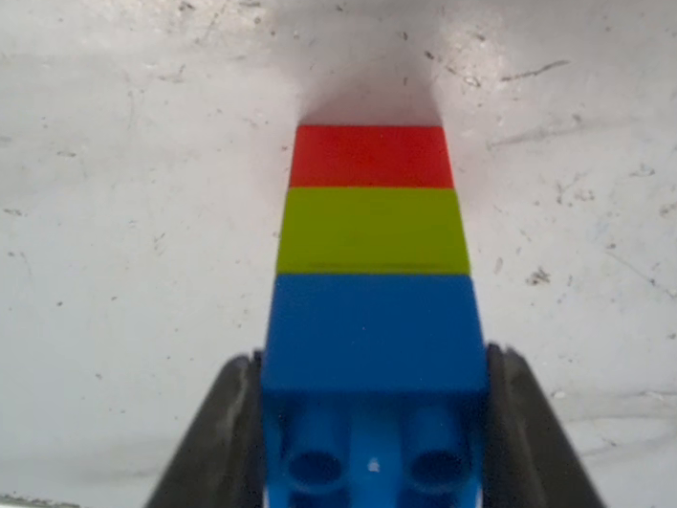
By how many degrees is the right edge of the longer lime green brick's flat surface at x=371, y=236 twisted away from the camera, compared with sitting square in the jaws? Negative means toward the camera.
0

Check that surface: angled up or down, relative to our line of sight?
Up.

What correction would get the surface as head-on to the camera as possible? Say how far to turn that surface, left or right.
0°.

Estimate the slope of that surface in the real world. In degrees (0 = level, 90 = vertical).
89°.

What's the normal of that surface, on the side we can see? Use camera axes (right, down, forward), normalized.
x=-0.02, y=-0.73, z=-0.68

